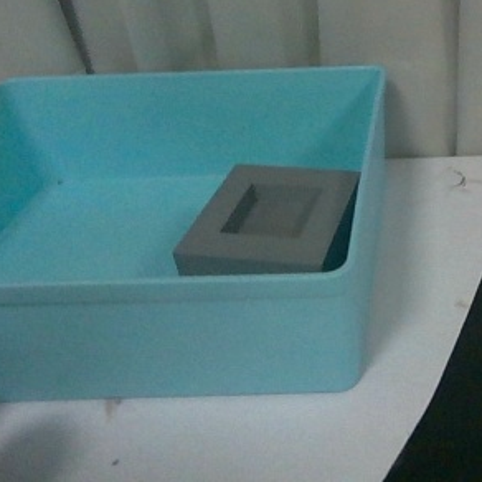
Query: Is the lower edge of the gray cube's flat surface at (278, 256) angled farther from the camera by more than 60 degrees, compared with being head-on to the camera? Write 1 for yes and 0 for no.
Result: 0
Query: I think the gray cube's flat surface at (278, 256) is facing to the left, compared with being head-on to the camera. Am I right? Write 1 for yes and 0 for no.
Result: 1
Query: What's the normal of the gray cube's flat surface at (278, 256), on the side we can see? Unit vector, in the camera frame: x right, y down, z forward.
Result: x=-0.18, y=-0.75, z=-0.63
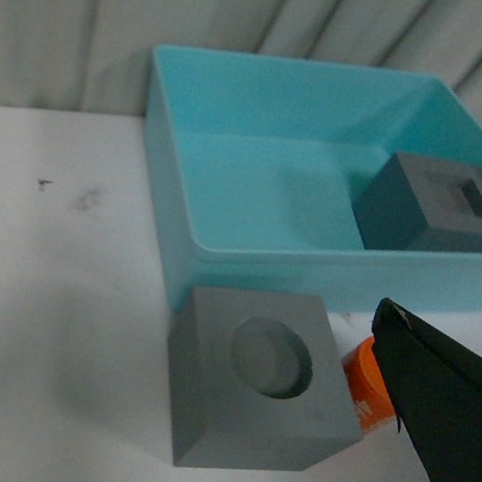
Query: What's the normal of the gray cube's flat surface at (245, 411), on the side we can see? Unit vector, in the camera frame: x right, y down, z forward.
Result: x=0.33, y=-0.59, z=-0.74
